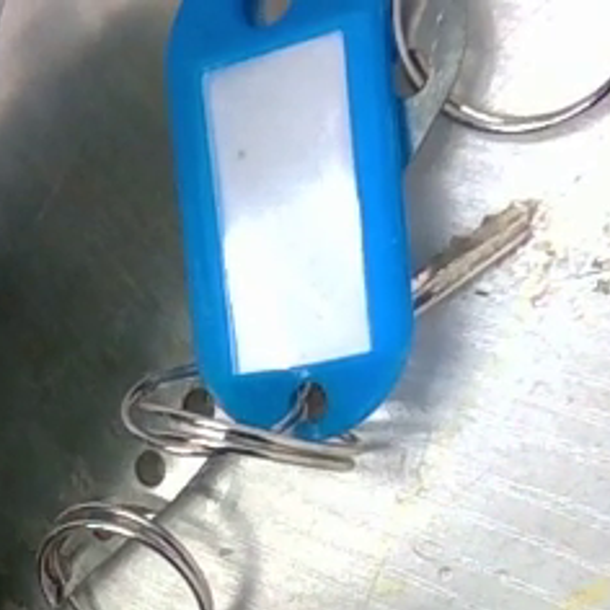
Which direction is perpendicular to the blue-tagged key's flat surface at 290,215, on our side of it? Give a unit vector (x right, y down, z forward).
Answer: [-0.31, -0.10, -0.95]
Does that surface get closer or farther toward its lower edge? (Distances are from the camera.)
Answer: closer
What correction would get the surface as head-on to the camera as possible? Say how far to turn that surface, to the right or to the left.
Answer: turn it right by 19 degrees
